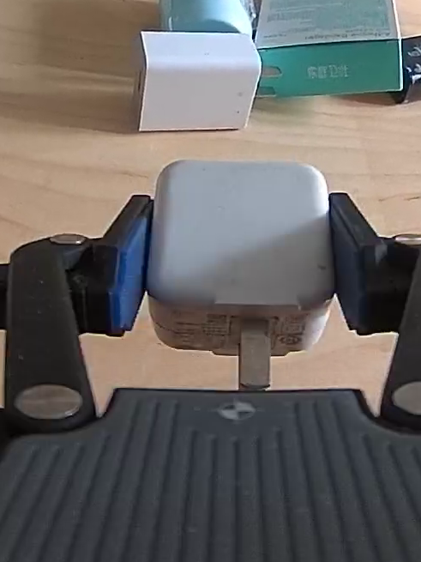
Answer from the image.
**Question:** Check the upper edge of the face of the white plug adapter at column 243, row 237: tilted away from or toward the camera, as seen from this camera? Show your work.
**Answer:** Normal (right, down, forward): [-0.01, -0.48, -0.87]
Result: Away

